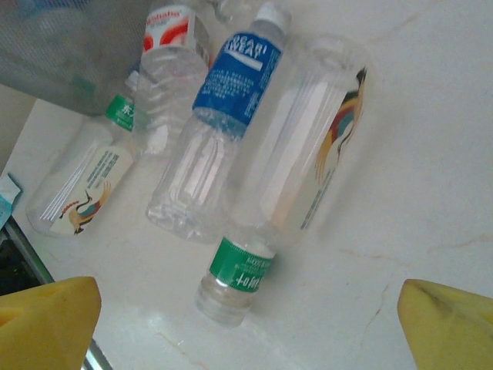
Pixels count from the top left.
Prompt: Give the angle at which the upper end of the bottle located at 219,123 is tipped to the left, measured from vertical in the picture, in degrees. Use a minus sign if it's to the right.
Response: -25

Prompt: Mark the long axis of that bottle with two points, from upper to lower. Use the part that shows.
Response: 277,2 and 168,232

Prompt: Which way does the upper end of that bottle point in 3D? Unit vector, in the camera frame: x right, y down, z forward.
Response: [0.42, -0.91, 0.05]

